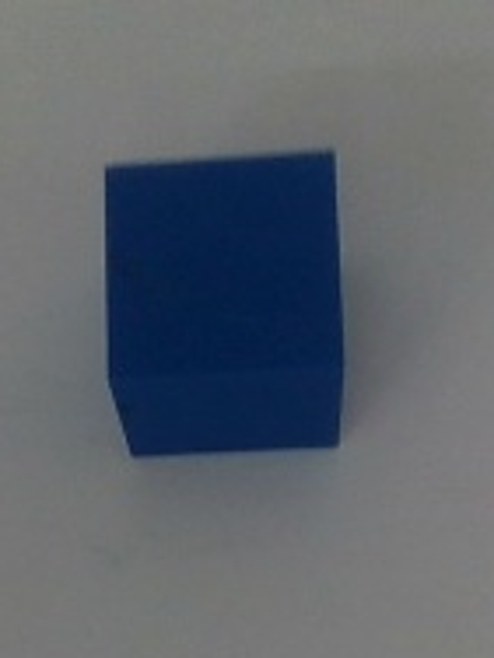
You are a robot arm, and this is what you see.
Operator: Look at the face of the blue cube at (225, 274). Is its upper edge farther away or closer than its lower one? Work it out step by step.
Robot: Normal (right, down, forward): (-0.02, -0.37, -0.93)
Result: farther away
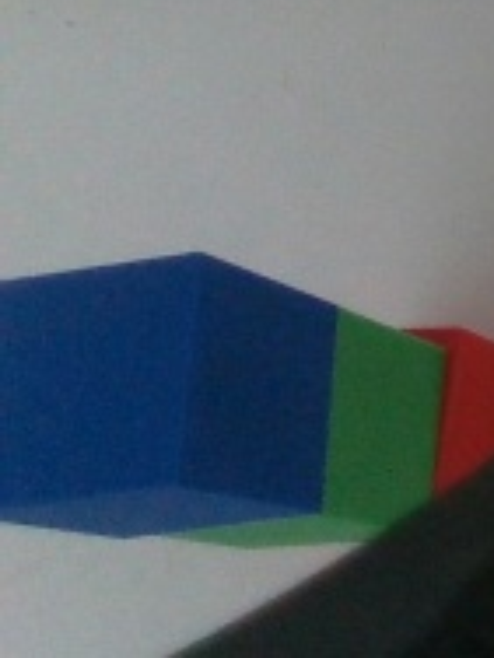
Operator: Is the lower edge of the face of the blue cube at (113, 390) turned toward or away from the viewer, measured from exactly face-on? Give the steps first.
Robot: Normal (right, down, forward): (-0.56, -0.20, -0.81)
Result: toward the viewer
